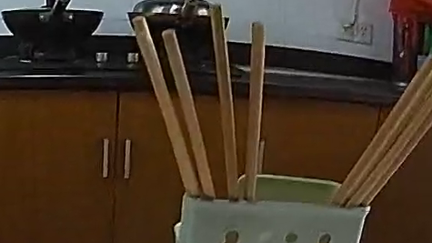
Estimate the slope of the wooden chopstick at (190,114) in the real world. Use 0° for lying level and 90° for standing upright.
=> 61°.
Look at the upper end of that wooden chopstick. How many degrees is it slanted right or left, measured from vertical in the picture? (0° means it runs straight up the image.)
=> 14° left.
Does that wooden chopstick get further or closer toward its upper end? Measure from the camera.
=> Closer.
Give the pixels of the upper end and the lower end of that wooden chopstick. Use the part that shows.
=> (168,30) and (209,199)
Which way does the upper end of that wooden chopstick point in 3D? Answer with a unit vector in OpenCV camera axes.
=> x=-0.17, y=-0.83, z=-0.53
